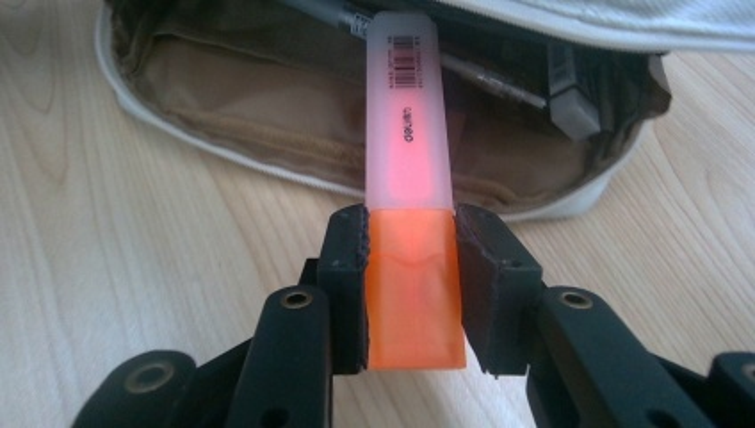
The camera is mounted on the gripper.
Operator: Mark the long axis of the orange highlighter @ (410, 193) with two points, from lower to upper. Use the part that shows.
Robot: (422, 369) and (398, 11)
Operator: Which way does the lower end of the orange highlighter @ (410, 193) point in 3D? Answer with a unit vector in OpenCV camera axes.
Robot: [0.03, 0.92, -0.39]
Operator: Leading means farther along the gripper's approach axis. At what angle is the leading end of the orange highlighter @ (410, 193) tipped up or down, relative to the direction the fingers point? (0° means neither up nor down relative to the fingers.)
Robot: Up by 49°
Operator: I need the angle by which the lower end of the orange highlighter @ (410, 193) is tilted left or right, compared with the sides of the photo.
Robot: Right by 4°
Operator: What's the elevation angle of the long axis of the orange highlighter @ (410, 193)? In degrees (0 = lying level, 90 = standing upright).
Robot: 1°
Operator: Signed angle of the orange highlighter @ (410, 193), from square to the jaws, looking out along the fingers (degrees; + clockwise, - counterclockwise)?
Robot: -2
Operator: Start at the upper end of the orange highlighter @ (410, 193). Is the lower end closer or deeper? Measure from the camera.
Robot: Closer
